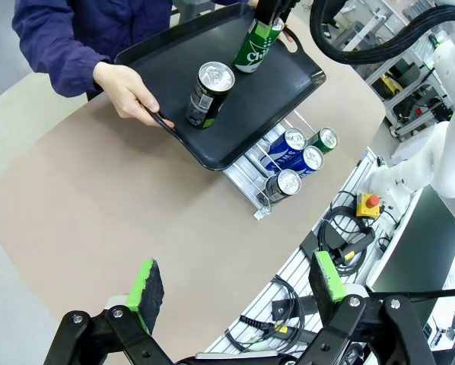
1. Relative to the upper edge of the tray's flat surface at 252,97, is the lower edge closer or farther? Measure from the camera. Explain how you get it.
Normal (right, down, forward): [0.33, -0.20, -0.92]
Result: Closer
